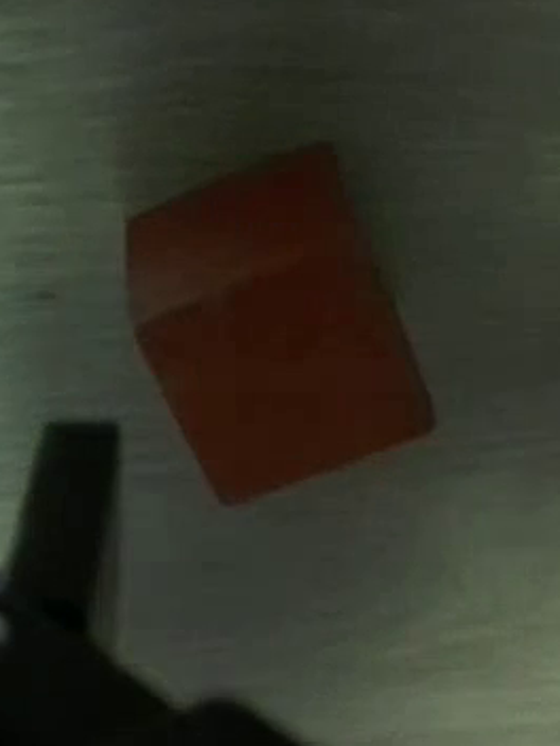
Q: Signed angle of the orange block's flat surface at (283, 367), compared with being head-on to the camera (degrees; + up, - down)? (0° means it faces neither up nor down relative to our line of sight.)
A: -24
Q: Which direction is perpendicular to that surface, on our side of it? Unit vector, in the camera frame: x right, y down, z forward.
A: x=0.08, y=0.41, z=-0.91
